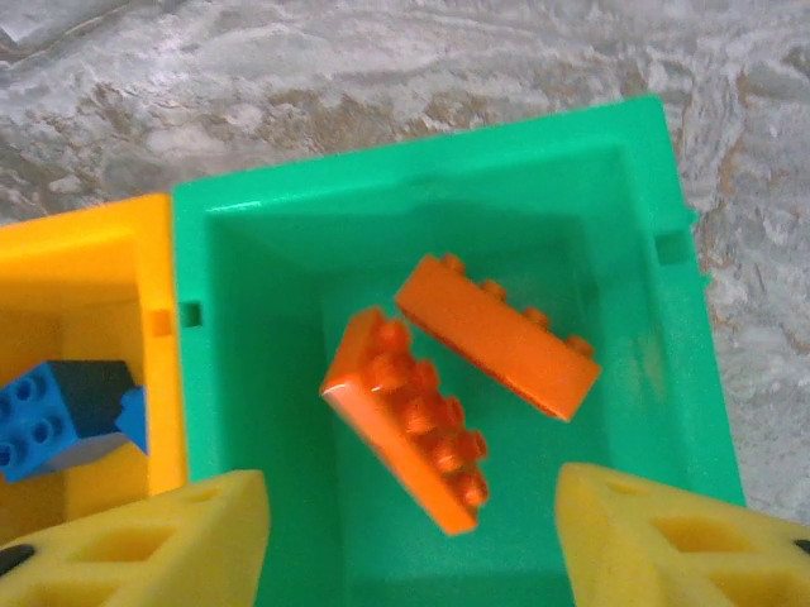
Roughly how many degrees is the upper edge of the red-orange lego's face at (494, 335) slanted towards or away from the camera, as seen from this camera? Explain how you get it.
Normal (right, down, forward): [-0.17, -0.11, -0.98]
Result: 3 degrees away
